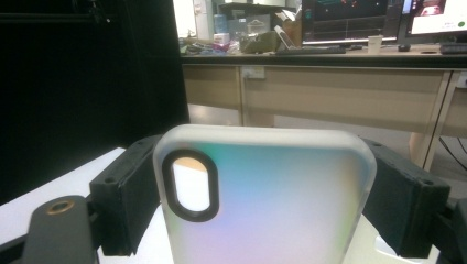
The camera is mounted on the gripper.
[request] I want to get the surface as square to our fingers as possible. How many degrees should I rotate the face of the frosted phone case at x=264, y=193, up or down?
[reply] turn it up by 5°
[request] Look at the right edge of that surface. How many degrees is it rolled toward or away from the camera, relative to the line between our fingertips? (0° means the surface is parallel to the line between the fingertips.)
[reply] toward by 4°
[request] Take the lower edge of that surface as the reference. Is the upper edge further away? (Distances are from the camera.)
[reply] nope
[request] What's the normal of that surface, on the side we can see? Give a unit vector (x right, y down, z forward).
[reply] [-0.07, 0.39, -0.92]
